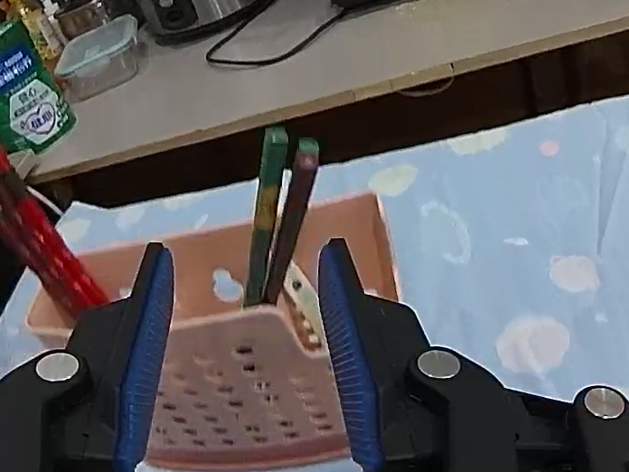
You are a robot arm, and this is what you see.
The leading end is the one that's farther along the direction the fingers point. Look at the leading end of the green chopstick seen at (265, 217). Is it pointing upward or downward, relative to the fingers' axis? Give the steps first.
Ends: lower (250, 307); upper (278, 126)
Axis, upper to lower (right, down, forward): x=-0.17, y=0.73, z=0.66
Fingers: x=-0.12, y=-0.45, z=0.89
Result: downward
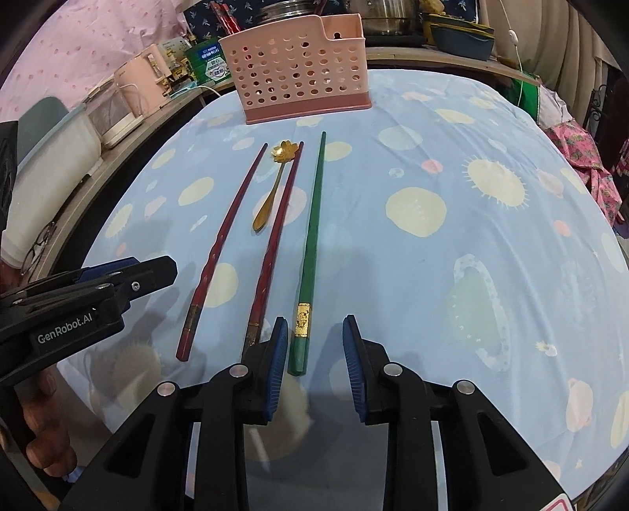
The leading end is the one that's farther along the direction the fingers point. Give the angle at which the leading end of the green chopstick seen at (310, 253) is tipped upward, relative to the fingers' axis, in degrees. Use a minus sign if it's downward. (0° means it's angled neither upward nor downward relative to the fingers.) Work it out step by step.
Ends: upper (324, 131); lower (297, 376)
Axis, lower to upper (right, down, forward): x=0.08, y=-0.82, z=0.57
Fingers: x=0.00, y=-0.22, z=0.98
Result: 42
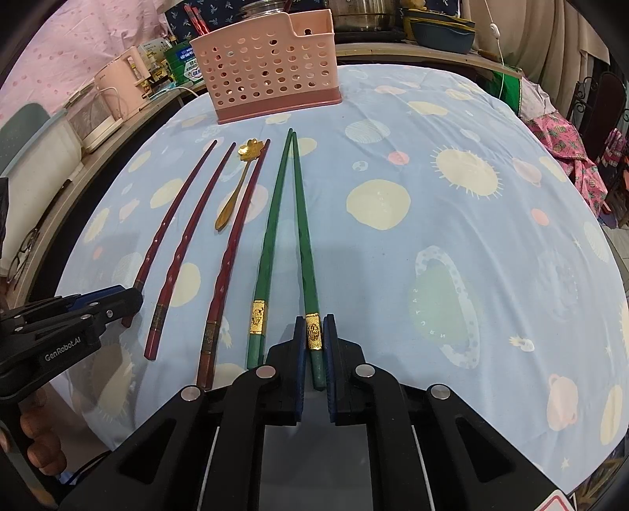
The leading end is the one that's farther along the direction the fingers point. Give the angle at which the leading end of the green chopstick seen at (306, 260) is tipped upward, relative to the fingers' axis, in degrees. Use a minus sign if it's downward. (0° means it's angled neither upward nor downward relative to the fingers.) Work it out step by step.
Ends: upper (293, 131); lower (320, 390)
Axis, lower to upper (right, down, forward): x=-0.10, y=-0.80, z=0.59
Fingers: x=0.00, y=-0.22, z=0.98
Result: 41
